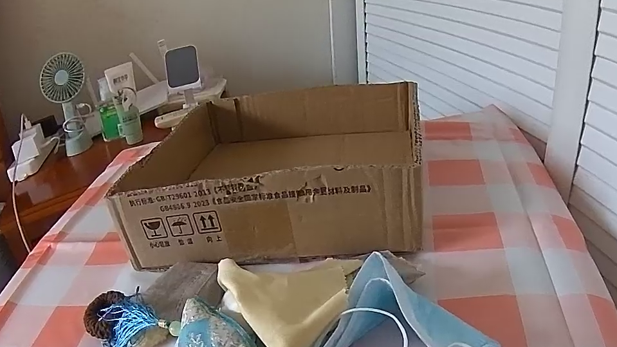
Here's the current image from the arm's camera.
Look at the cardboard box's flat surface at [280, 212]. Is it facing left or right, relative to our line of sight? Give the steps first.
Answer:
Normal (right, down, forward): x=-0.14, y=0.44, z=-0.89
Result: left
